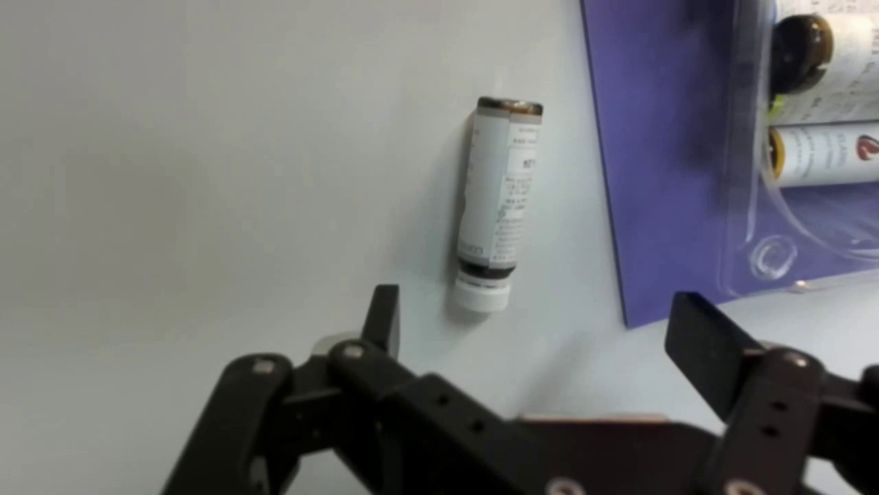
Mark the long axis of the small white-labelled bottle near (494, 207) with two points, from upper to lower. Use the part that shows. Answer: (513, 99) and (475, 311)
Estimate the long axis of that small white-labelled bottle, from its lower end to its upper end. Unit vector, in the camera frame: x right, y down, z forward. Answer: x=0.14, y=-0.94, z=-0.32
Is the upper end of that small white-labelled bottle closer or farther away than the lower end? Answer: Closer.
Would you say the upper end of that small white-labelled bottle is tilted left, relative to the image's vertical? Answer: No.
